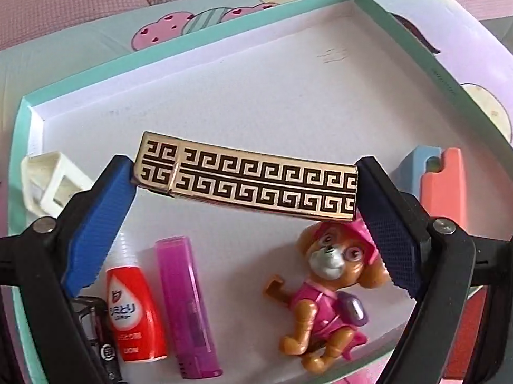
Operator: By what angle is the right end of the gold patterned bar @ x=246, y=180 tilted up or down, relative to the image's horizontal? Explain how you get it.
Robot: Ends: right x=357, y=195; left x=136, y=156
Result: Down by 10 degrees
